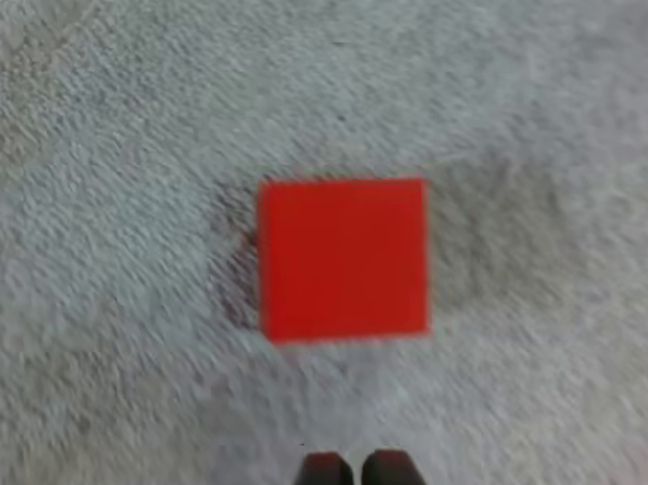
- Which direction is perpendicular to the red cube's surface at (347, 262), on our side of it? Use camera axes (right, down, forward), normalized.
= (0.11, 0.00, -0.99)
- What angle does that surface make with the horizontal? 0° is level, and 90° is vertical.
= 2°
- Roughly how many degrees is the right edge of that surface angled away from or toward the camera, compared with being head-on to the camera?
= 8° away
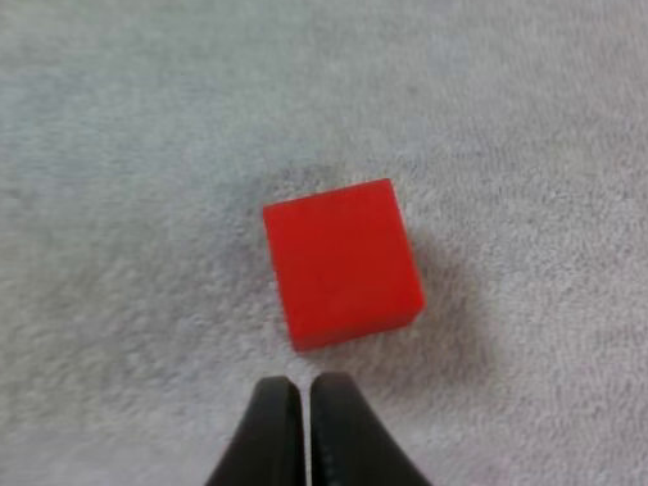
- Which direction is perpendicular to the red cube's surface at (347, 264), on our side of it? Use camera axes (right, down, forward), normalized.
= (0.06, -0.21, -0.98)
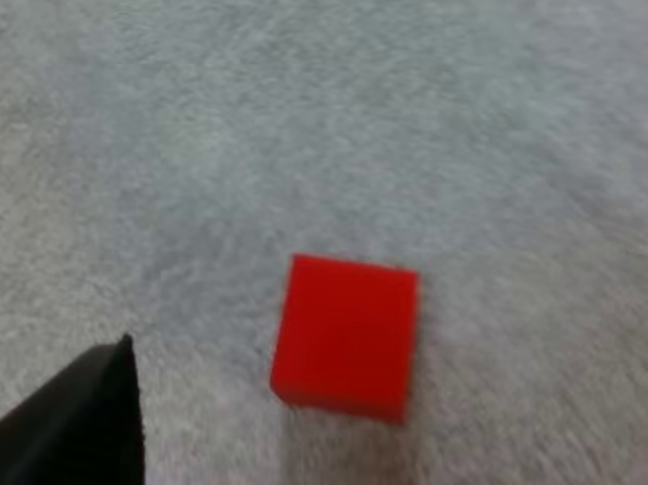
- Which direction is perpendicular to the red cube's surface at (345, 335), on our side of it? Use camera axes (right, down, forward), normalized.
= (-0.05, -0.30, -0.95)
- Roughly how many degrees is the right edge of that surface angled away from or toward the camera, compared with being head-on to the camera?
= 2° toward
